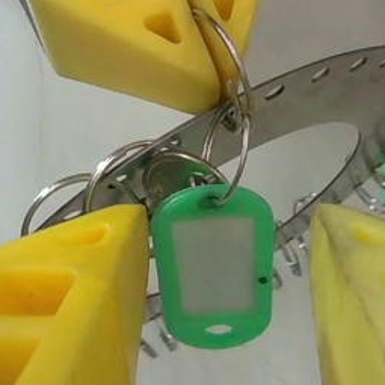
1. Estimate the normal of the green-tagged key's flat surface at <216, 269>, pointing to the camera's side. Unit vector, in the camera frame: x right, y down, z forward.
(0.00, 0.56, -0.83)
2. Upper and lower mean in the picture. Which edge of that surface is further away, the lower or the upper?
lower
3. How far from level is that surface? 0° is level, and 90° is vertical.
54 degrees
